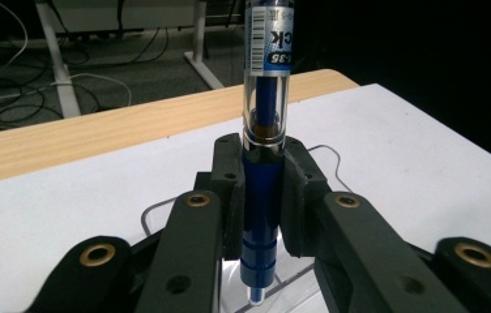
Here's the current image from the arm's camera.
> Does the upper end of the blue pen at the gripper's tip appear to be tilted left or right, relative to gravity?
left
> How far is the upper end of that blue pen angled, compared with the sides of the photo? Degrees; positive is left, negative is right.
-2
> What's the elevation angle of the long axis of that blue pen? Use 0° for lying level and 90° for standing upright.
56°
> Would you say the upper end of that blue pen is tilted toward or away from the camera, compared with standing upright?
away from the camera
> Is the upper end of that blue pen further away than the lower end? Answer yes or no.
no
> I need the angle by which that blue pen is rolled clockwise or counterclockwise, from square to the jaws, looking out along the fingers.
clockwise by 1°
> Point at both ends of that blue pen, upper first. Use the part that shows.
(270,0) and (257,304)
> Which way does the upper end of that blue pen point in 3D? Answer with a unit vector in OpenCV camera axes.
(0.03, -0.98, -0.20)
